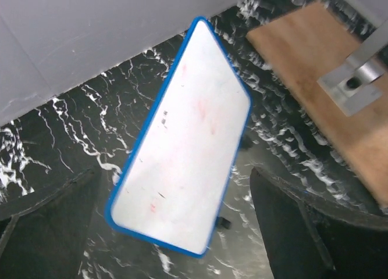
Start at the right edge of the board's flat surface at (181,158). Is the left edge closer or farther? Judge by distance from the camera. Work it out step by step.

Normal (right, down, forward): x=0.81, y=0.06, z=-0.59
Result: closer

